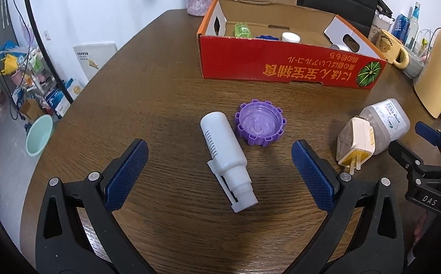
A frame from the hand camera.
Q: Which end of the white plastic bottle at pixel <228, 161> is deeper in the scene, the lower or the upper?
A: the upper end
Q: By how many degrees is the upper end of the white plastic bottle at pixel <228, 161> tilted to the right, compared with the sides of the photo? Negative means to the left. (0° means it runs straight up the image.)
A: -20
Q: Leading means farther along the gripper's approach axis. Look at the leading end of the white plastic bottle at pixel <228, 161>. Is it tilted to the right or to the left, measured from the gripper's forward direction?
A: to the left
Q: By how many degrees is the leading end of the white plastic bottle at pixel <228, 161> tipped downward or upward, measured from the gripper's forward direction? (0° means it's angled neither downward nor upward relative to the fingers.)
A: upward by 36°
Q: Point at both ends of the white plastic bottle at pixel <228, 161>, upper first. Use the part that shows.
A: <211, 112> and <246, 209>
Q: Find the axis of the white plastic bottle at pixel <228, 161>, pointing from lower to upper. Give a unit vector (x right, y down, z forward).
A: [-0.31, -0.88, 0.36]
